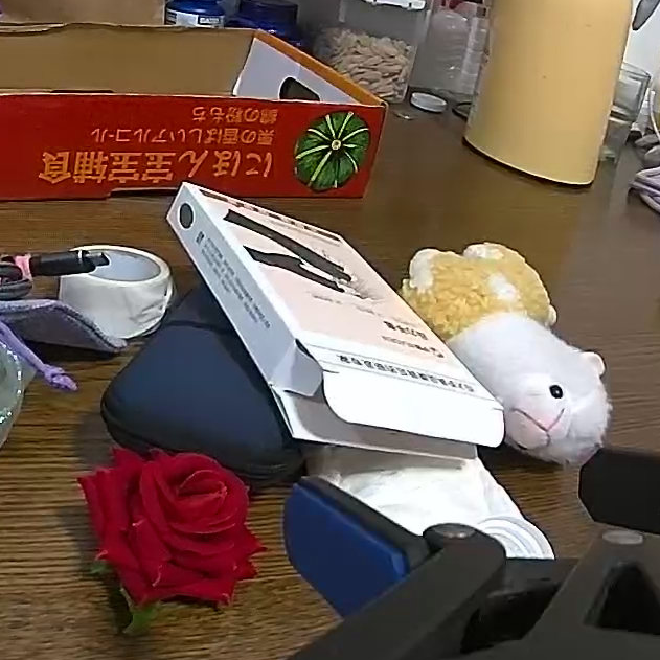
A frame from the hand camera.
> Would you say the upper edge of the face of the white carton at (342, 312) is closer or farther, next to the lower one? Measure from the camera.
farther
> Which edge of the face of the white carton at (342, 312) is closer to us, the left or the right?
left
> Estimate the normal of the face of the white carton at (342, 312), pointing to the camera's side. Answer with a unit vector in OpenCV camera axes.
(0.47, -0.81, -0.34)
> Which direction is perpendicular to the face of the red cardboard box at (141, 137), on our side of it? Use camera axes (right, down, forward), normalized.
(0.44, 0.59, -0.68)
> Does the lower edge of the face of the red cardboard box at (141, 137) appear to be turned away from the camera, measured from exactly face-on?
yes
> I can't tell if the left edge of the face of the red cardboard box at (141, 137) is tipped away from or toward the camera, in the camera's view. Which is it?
toward
